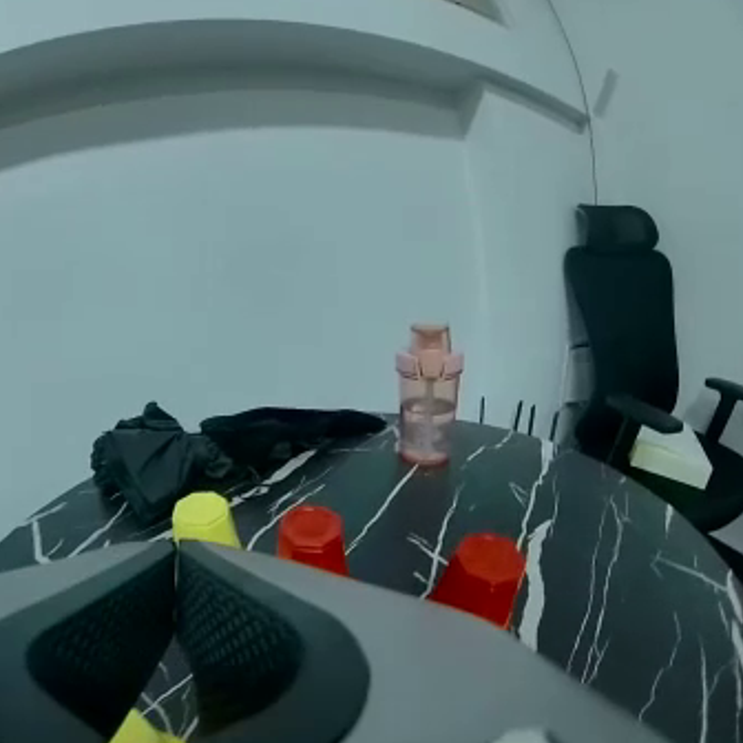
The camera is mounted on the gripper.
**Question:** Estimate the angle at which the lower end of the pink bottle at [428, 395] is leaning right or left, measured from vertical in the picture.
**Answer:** left by 3°

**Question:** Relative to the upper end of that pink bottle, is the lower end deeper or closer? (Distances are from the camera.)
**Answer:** deeper

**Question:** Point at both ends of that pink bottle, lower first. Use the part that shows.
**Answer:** [421, 466] and [429, 323]

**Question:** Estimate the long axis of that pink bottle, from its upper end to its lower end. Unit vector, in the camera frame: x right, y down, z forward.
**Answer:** (0.03, 0.93, 0.36)

